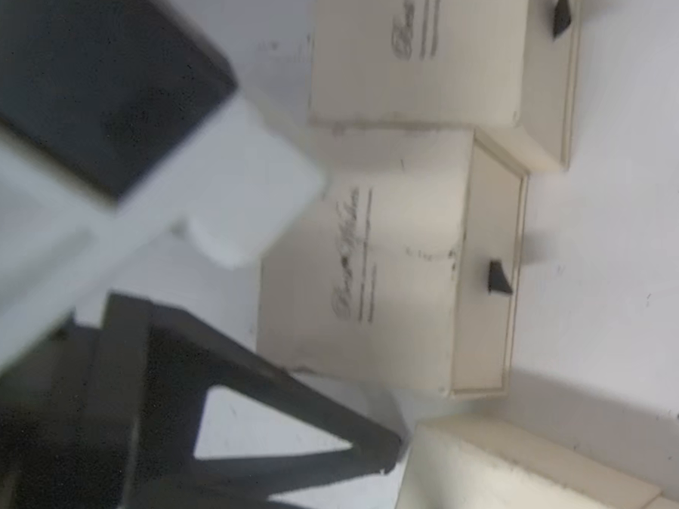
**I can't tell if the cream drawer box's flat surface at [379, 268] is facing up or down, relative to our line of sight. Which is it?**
up

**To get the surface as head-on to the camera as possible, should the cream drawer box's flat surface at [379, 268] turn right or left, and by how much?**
turn it right by 37°

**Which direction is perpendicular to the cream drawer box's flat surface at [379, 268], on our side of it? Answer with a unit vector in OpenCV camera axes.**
[-0.64, -0.18, -0.75]

